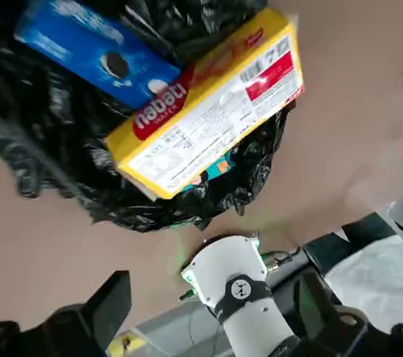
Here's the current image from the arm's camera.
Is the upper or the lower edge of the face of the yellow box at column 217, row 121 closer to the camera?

Upper

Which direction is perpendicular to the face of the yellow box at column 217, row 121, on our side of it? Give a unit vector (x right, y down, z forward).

(0.47, 0.69, -0.56)

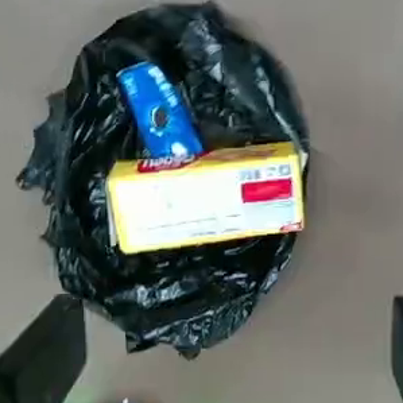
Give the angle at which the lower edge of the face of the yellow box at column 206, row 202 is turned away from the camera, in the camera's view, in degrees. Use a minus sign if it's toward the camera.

29

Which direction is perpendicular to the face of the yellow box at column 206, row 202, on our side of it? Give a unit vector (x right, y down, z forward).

(-0.03, 0.48, -0.87)

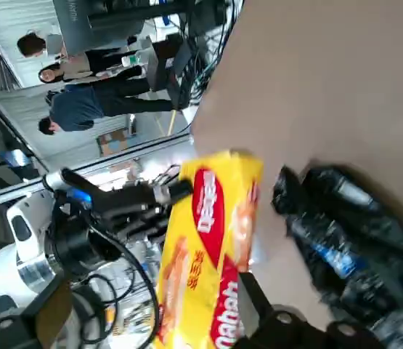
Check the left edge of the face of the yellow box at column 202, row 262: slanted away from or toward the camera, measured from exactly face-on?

Away

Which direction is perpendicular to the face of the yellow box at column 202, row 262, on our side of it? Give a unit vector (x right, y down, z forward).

(-0.73, -0.25, -0.63)

